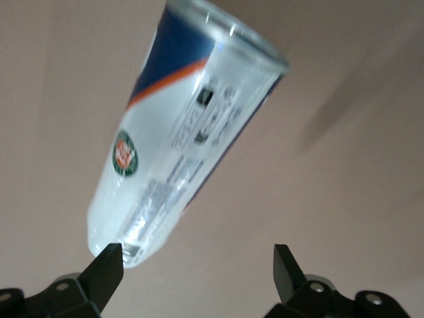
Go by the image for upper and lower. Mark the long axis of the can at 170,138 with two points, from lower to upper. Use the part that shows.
109,260 and 233,16
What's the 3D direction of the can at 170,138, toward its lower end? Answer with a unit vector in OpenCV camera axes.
x=-0.47, y=0.71, z=0.53
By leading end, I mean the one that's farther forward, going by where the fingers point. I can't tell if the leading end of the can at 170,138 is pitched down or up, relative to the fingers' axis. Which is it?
down
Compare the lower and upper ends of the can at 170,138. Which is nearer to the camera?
the upper end
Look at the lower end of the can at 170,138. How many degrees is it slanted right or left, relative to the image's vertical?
27 deg left
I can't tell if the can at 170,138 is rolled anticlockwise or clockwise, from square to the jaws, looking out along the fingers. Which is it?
clockwise
